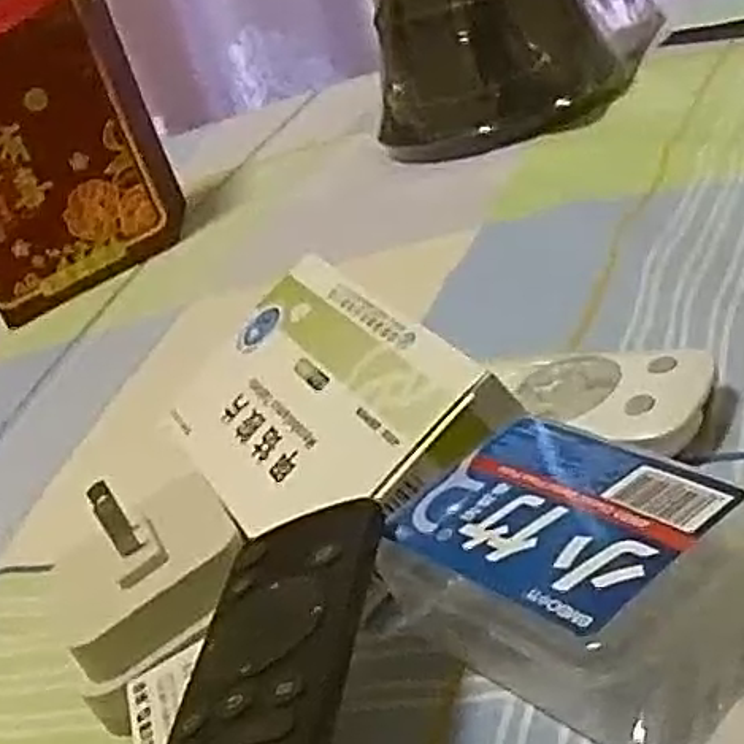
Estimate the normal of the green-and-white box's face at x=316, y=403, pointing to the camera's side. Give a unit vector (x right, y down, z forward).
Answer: [-0.61, -0.59, -0.53]
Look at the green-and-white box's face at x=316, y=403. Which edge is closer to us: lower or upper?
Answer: The lower edge
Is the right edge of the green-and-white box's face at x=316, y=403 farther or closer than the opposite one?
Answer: Closer
